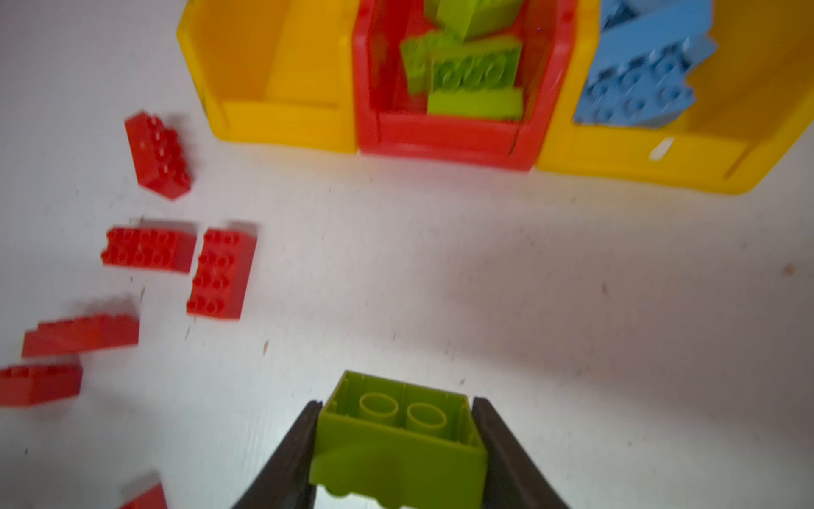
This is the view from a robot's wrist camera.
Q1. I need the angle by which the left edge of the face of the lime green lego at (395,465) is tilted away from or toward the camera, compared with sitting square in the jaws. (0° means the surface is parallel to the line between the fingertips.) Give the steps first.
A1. Normal (right, down, forward): (-0.08, 0.10, -0.99)
Line between the fingertips: (1.00, 0.00, 0.06)
Result: 8 degrees away.

